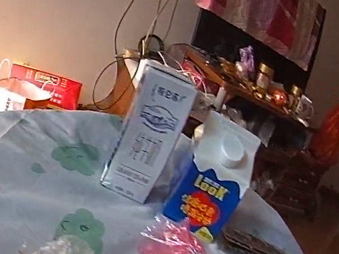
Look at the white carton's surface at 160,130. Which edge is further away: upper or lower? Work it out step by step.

Normal (right, down, forward): (0.08, 0.41, -0.91)
Result: Lower

